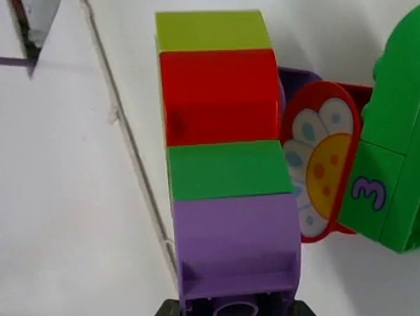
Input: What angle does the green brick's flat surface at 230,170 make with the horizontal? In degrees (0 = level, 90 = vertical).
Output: 65 degrees
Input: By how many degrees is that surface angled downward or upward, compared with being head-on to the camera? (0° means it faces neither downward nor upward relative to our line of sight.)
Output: 44 degrees upward
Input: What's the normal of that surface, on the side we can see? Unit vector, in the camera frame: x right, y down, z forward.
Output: x=0.00, y=-0.71, z=-0.70
